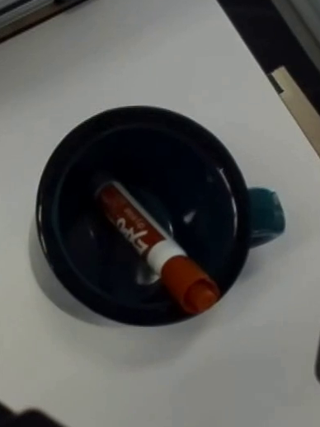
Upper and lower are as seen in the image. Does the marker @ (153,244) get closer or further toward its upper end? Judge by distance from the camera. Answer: further
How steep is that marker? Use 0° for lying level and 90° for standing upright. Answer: 37°
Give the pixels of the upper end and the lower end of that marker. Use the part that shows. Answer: (100,182) and (208,308)
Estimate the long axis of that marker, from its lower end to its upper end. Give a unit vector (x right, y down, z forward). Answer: x=-0.53, y=-0.58, z=0.62
